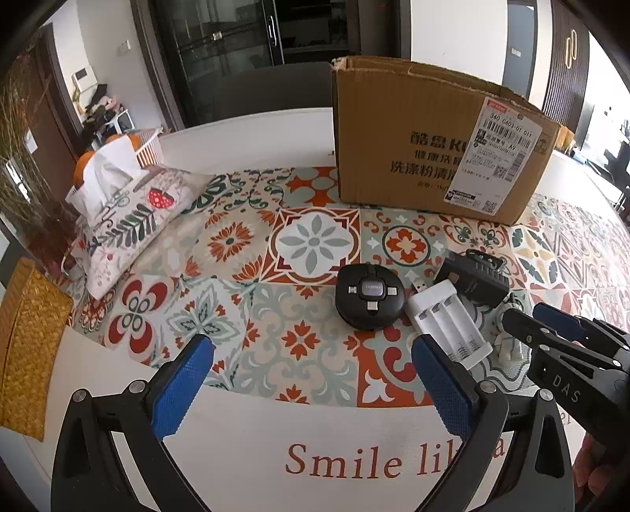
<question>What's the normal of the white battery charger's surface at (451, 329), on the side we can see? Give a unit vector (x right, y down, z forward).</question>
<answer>x=-0.08, y=-0.62, z=-0.78</answer>
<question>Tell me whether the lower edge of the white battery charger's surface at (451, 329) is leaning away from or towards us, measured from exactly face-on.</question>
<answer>Towards</answer>
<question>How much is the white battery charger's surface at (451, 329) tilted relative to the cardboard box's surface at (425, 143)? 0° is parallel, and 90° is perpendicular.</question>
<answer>88°</answer>
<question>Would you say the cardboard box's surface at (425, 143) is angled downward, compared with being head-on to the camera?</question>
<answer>Yes</answer>
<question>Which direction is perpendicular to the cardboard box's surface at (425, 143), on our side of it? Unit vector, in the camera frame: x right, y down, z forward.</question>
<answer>x=-0.17, y=0.80, z=-0.58</answer>
